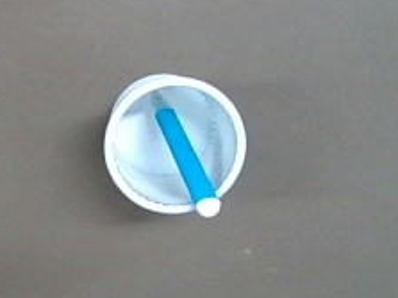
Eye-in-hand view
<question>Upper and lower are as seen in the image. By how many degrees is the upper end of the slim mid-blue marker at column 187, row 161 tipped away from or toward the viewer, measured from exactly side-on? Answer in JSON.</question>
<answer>{"direction": "away", "degrees": 41}</answer>
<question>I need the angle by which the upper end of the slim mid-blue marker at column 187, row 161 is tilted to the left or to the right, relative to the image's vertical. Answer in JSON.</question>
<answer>{"direction": "left", "degrees": 26}</answer>
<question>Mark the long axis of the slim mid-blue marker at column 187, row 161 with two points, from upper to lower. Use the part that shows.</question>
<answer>column 162, row 108 and column 214, row 215</answer>
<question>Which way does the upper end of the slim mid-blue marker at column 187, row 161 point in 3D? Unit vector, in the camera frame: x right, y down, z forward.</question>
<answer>x=-0.33, y=-0.67, z=0.66</answer>
